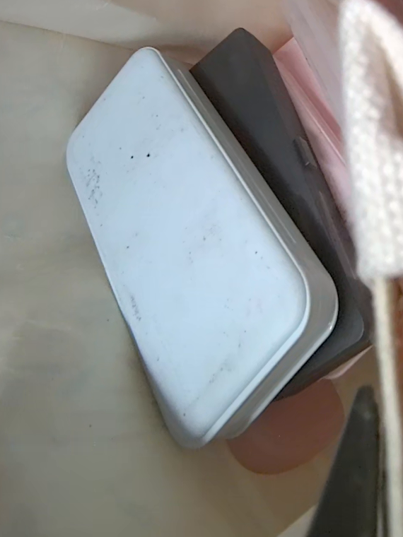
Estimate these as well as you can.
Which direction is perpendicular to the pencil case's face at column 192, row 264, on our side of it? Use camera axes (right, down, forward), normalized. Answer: (-0.72, -0.06, -0.69)
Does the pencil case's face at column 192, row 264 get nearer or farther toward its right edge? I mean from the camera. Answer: Nearer.
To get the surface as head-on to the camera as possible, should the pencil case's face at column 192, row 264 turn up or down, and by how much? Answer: Turn it down by 6°.
